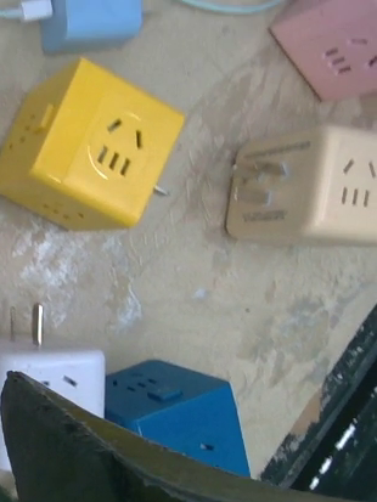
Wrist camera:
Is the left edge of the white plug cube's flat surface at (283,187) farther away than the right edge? yes
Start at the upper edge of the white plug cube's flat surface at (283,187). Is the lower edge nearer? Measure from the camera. yes
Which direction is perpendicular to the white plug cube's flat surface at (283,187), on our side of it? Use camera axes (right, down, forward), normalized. x=-0.74, y=-0.14, z=-0.66
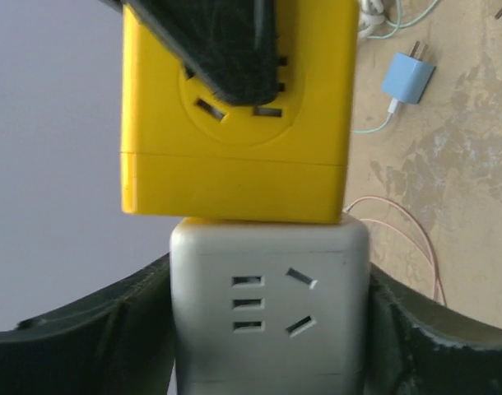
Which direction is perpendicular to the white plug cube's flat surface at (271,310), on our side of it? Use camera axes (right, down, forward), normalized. x=-0.04, y=0.15, z=-0.99
